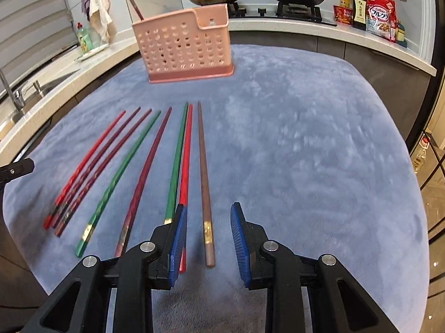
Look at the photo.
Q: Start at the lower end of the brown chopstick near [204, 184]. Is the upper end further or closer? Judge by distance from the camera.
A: Further.
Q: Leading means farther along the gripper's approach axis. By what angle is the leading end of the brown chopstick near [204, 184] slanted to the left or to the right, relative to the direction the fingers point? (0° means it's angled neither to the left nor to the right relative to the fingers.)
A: Left by 5 degrees.
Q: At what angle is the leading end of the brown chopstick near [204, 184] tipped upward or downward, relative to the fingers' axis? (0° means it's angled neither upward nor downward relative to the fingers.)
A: Up by 33 degrees.
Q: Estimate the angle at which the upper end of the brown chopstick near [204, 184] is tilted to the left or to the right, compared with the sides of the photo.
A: Left by 4 degrees.
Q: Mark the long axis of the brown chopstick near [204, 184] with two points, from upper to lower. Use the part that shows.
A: [199, 101] and [211, 266]
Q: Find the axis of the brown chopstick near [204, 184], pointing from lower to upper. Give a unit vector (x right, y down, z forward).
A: (-0.12, -0.75, 0.65)
